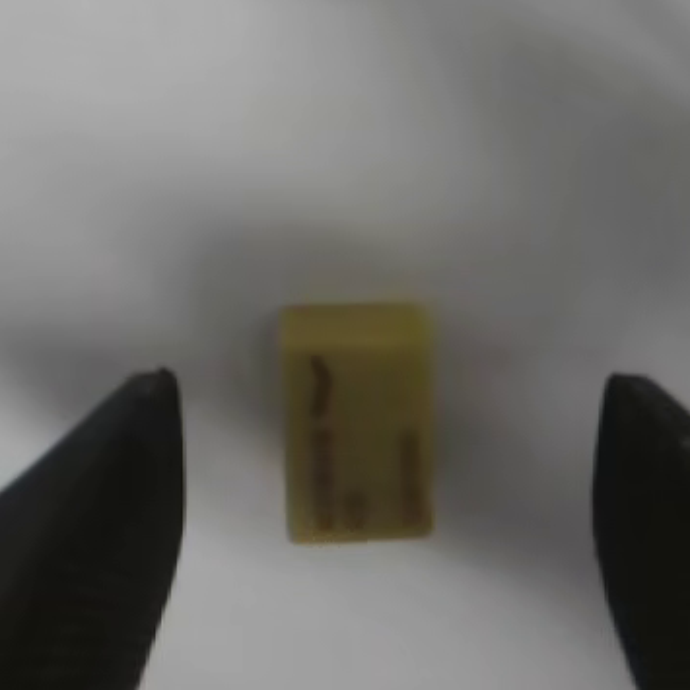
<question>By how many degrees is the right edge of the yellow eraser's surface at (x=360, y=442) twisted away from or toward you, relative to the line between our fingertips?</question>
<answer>Away by 3 degrees.</answer>
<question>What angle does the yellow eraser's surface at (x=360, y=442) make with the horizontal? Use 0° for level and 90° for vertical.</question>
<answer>4 degrees.</answer>
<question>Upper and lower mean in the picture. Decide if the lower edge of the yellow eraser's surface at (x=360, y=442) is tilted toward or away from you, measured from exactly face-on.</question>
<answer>Away.</answer>
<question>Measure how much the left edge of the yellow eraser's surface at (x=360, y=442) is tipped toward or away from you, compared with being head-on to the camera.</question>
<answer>Toward by 2 degrees.</answer>
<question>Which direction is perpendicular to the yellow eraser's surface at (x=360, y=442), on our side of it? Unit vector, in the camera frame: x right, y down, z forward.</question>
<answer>x=0.02, y=0.37, z=-0.93</answer>
